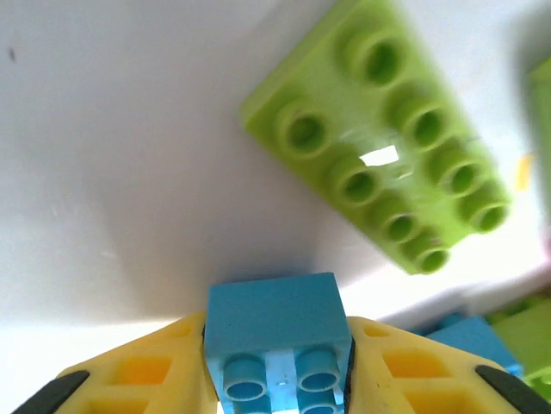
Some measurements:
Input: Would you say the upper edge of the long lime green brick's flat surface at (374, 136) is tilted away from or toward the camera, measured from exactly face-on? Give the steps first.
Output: Normal (right, down, forward): (0.18, 0.53, -0.83)
Result: toward the camera
